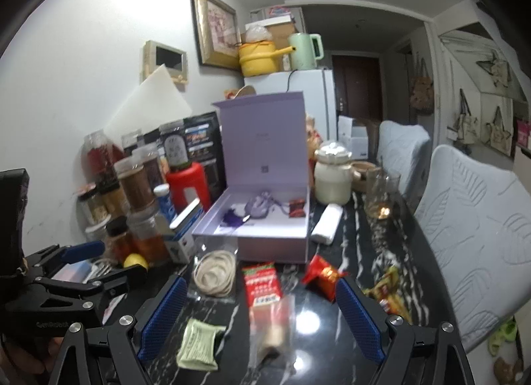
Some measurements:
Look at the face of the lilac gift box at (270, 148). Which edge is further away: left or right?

Left

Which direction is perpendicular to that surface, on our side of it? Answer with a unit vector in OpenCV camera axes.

x=-0.21, y=0.27, z=-0.94

